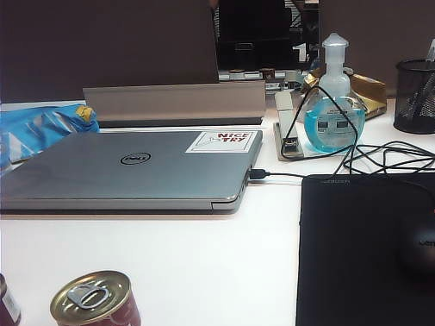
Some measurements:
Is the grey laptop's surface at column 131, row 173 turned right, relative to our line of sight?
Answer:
no
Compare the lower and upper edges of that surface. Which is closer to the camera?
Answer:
lower
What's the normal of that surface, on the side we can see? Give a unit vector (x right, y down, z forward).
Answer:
x=-0.13, y=-0.91, z=-0.40
